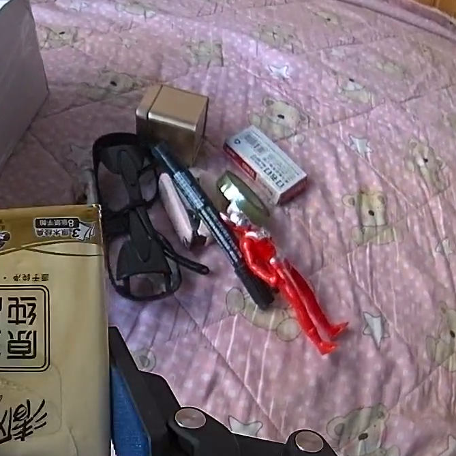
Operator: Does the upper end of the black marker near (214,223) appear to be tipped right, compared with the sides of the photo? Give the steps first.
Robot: Ends: upper (154,142); lower (267,309)
Result: no
